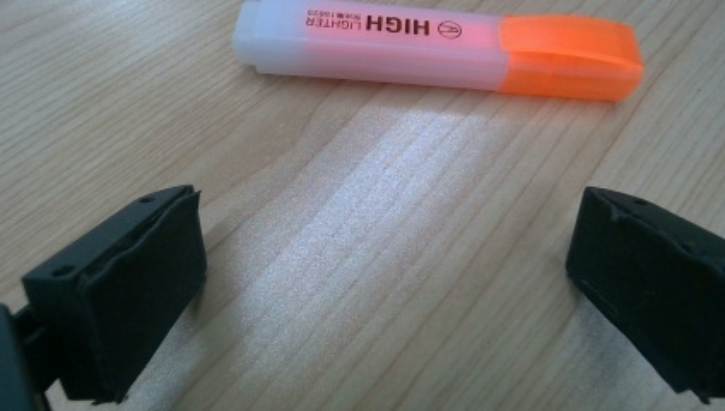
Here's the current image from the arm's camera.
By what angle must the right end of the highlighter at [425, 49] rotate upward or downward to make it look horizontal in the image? turn it upward by 3°
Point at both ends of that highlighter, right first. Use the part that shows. [646, 63] and [232, 38]
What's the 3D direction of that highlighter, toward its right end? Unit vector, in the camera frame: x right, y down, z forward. x=1.00, y=0.06, z=0.00
